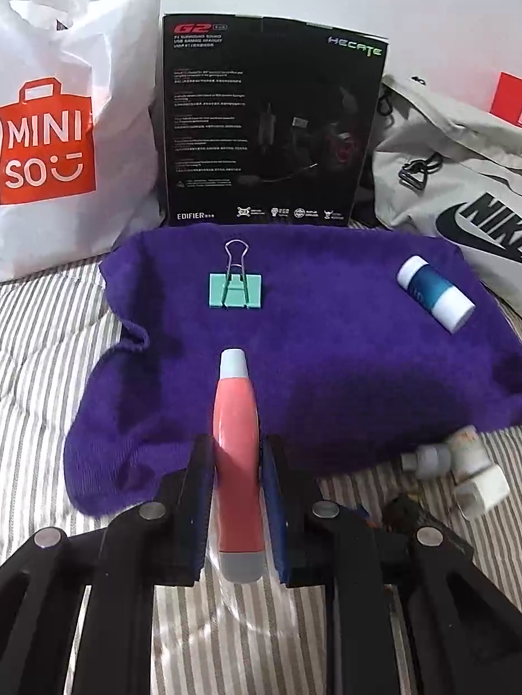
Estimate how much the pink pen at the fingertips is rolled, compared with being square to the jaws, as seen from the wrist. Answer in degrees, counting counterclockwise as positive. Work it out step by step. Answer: Ends: upper (235, 348); lower (239, 583)
Axis, lower to upper (right, down, forward): [-0.05, -0.87, 0.49]
Fingers: [-0.08, -0.24, 0.97]
Result: 1
